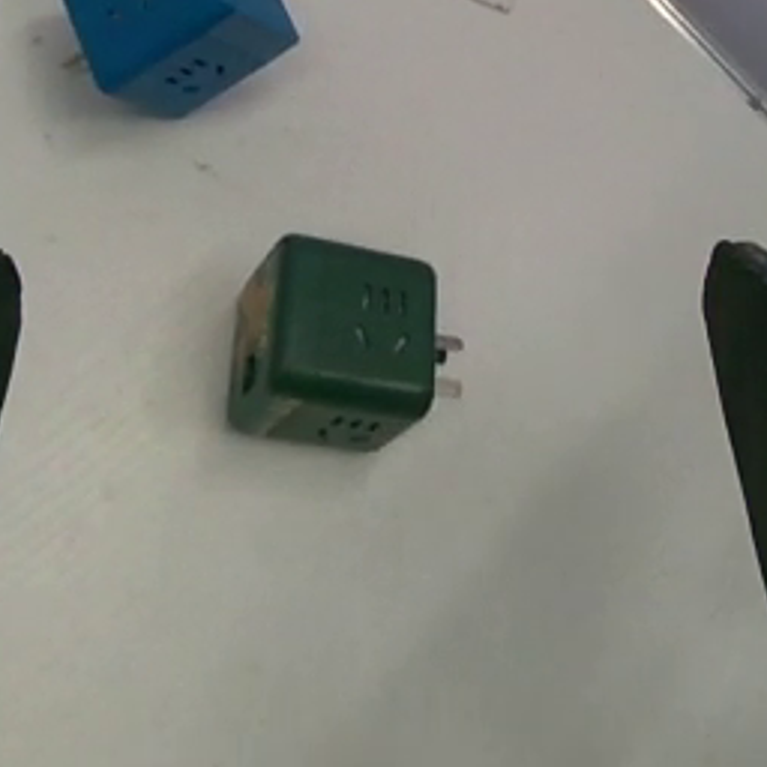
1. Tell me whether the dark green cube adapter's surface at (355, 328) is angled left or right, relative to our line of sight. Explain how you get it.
Normal (right, down, forward): x=0.37, y=-0.29, z=-0.88
Result: Right.
